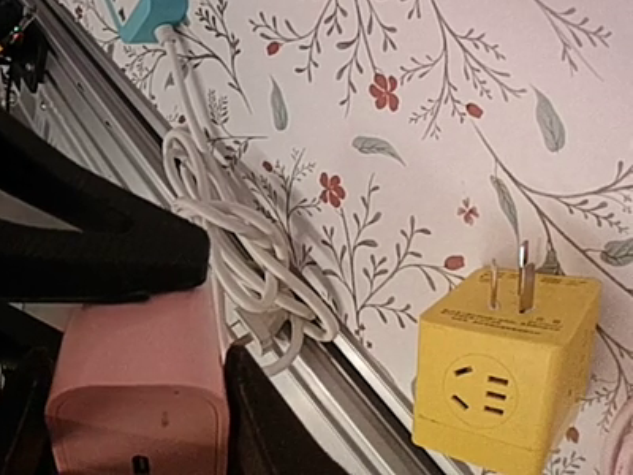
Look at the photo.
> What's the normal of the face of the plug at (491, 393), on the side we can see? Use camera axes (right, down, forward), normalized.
(-0.64, 0.25, -0.72)
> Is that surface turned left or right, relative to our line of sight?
left
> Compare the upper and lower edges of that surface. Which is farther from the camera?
lower
